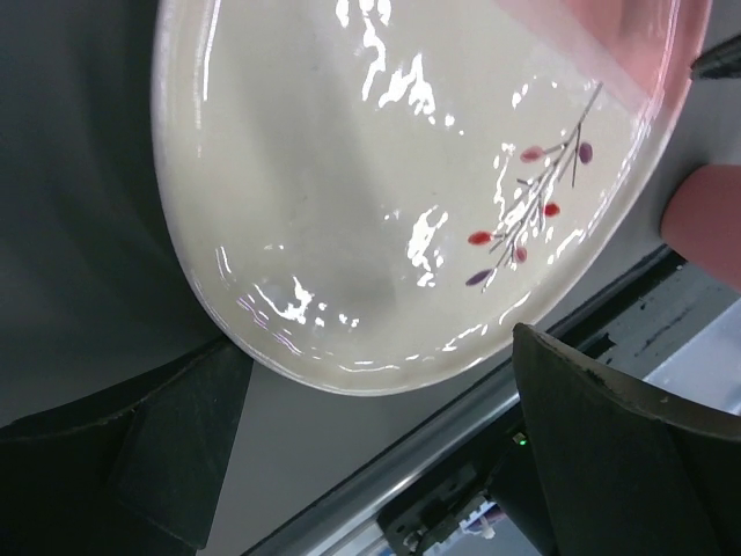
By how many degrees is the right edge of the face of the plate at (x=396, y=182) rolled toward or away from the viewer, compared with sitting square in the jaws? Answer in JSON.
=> {"direction": "away", "degrees": 33}
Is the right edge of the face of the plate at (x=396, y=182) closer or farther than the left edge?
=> Farther
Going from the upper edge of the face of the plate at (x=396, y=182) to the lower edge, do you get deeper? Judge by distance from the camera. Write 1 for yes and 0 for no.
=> 1
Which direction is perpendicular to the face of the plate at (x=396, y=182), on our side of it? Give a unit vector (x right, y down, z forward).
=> (0.52, 0.46, -0.72)
